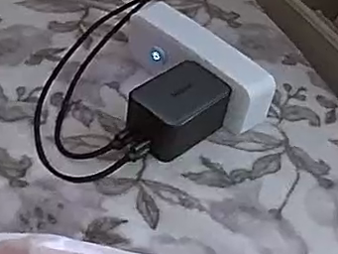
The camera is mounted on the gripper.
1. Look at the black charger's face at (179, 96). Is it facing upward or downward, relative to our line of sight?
Upward
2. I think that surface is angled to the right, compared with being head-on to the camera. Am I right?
Yes
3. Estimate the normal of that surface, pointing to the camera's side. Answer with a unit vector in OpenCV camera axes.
(0.16, -0.67, -0.73)
